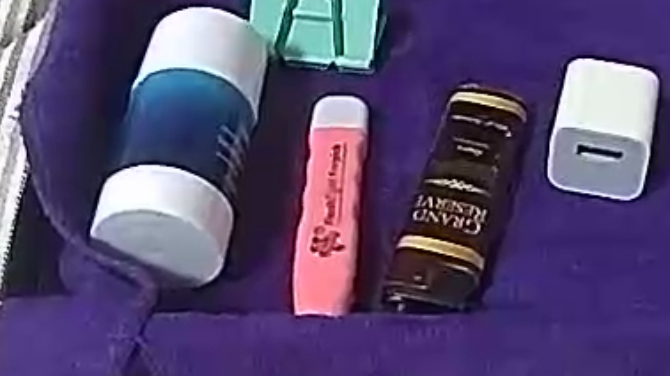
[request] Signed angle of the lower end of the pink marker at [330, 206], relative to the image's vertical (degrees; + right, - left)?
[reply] -5
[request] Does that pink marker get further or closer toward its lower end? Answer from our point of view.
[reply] Closer.
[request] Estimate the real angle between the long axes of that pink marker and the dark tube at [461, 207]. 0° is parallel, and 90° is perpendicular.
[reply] 17°.
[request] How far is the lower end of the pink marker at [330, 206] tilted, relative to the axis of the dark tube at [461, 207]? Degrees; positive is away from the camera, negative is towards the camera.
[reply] -4
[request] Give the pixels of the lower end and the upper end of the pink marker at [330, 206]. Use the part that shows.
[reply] [322, 316] and [340, 96]
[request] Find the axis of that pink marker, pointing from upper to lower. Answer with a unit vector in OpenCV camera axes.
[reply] x=-0.06, y=0.76, z=-0.64
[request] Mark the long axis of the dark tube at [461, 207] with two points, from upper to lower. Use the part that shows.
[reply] [505, 93] and [418, 322]
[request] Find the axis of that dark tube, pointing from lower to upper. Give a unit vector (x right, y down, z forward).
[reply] x=0.35, y=-0.73, z=0.59
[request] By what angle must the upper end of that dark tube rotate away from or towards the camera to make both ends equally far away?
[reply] Turn it towards the camera by 39°.
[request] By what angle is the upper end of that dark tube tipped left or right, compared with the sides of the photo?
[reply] Right by 21°.
